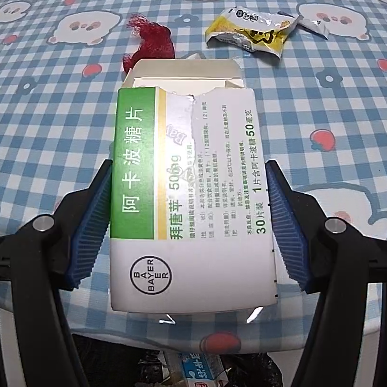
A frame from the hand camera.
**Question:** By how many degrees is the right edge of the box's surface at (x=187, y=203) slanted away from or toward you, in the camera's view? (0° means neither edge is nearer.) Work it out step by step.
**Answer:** Normal (right, down, forward): (0.04, -0.18, -0.98)
Result: 1° away from me

